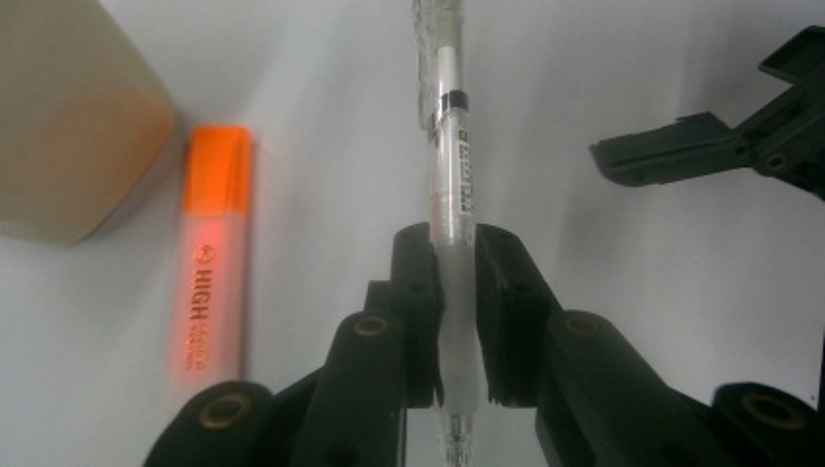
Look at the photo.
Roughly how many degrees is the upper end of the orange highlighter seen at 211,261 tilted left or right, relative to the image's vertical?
5 degrees right

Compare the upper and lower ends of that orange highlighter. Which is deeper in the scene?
the upper end

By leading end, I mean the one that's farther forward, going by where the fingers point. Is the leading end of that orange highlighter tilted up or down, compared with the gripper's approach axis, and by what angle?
55 degrees up

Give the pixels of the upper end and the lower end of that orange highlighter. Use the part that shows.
223,124 and 199,407

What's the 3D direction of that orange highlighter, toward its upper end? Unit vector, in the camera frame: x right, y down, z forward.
[-0.05, -0.96, 0.28]

